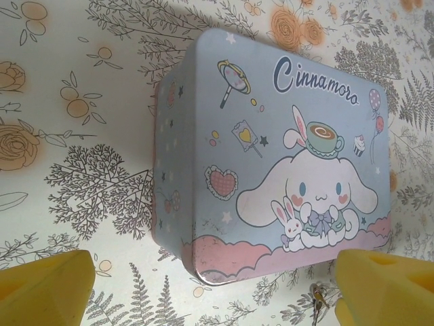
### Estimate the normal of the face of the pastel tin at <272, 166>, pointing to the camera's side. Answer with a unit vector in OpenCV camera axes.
x=0.50, y=-0.05, z=-0.86

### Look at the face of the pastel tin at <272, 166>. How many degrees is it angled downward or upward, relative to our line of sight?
3 degrees up

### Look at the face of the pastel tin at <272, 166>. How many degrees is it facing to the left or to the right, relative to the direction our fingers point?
35 degrees right

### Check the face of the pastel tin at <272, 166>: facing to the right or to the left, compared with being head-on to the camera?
right

